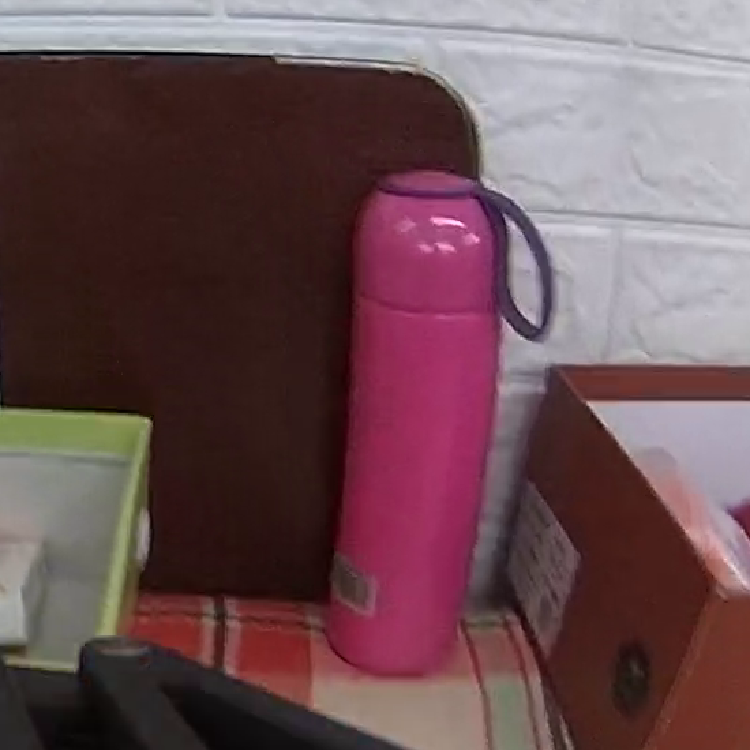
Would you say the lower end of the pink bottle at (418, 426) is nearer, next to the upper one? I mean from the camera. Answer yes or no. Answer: No.
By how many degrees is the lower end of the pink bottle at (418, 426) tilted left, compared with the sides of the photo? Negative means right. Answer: 3
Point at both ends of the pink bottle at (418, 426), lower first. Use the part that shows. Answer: (390, 678) and (419, 172)
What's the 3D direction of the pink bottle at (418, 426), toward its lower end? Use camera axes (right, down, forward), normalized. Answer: x=-0.02, y=0.95, z=0.30
